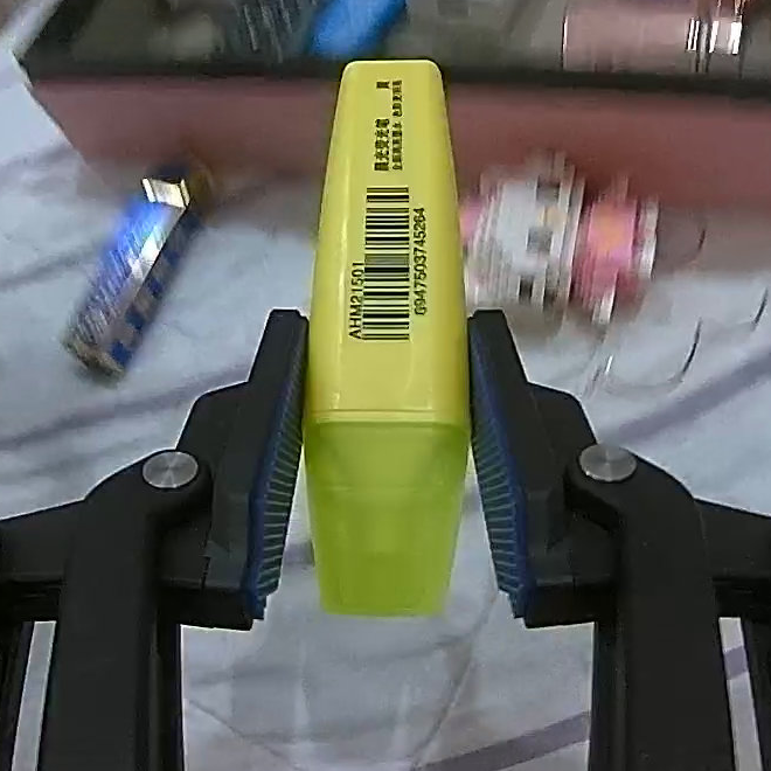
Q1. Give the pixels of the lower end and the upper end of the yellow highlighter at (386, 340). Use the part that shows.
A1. (384, 616) and (387, 61)

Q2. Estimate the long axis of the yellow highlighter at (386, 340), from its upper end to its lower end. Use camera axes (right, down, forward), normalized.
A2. [-0.01, 0.95, -0.31]

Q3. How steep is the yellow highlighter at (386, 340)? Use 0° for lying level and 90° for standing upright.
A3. 2°

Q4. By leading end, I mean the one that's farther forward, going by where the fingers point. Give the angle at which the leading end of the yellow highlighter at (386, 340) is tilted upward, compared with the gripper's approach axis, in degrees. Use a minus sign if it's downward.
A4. 39

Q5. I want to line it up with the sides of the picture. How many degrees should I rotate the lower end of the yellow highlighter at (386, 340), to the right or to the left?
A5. 0°

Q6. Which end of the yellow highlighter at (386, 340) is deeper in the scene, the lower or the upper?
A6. upper

